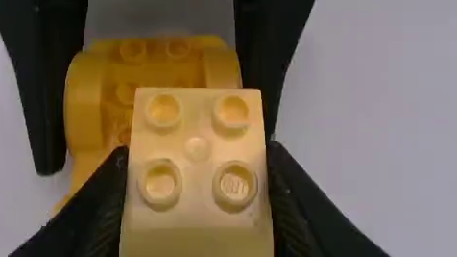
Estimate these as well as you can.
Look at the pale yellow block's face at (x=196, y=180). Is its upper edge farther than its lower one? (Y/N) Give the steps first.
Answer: Normal (right, down, forward): (0.08, -0.31, -0.95)
Result: Y
